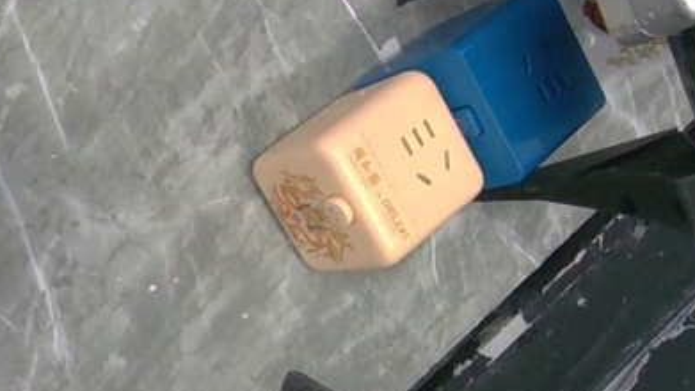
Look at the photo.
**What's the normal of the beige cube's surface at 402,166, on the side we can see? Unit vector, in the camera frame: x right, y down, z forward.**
x=0.59, y=-0.15, z=-0.79

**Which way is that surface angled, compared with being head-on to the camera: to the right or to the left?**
to the right

